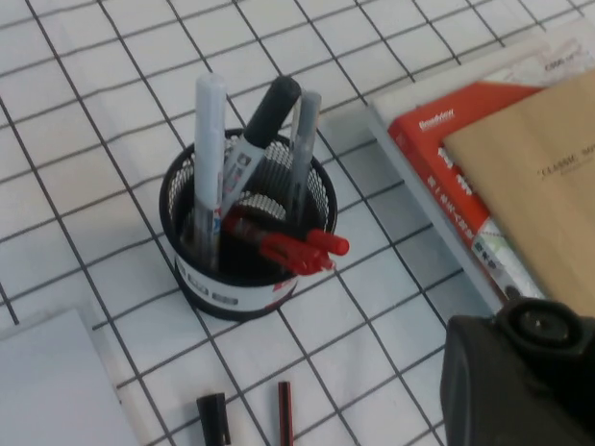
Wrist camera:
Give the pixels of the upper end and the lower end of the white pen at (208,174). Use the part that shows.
(212,74) and (205,269)

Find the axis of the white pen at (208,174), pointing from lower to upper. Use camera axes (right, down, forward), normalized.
x=0.13, y=-0.78, z=-0.61

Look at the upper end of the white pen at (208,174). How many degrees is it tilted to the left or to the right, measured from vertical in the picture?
right by 2°

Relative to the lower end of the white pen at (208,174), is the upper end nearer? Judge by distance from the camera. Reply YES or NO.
YES

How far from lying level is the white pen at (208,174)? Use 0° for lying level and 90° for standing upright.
62°

